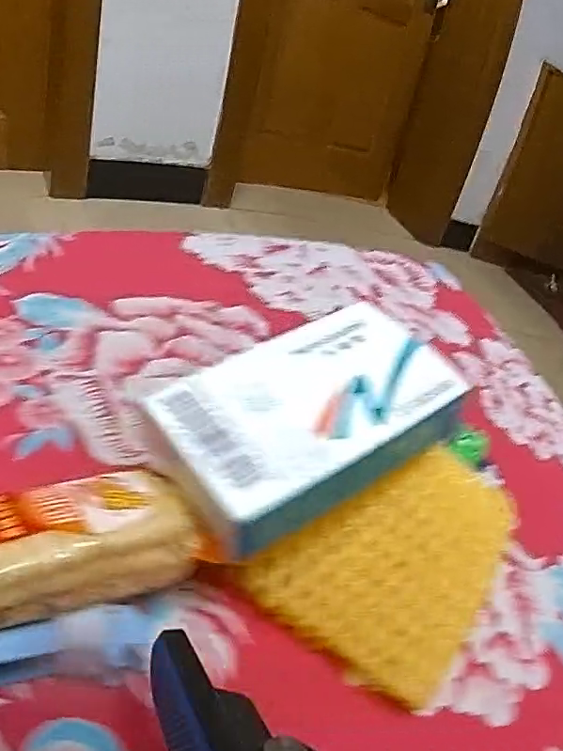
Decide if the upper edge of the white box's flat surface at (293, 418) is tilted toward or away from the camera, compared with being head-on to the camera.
Away.
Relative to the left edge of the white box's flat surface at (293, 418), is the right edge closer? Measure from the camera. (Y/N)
N
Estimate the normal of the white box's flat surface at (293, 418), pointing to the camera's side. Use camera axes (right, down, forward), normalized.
x=0.10, y=-0.73, z=-0.68
